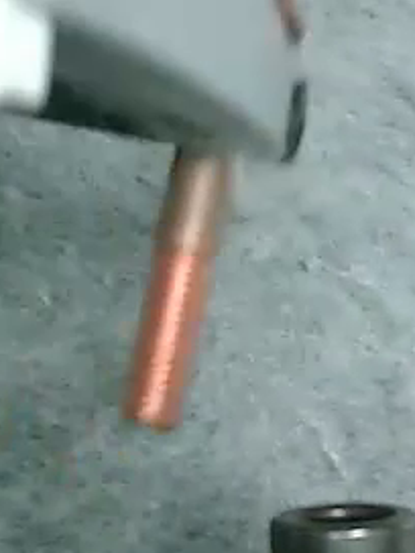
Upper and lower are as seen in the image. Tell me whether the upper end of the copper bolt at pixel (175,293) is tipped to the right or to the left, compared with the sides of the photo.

Right.

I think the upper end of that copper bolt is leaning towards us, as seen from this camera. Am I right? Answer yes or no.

No.

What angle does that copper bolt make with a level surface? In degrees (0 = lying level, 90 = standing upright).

33 degrees.

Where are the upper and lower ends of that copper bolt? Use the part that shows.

(202,150) and (150,428)

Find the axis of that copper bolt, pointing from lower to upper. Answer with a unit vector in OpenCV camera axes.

(0.20, -0.95, 0.25)

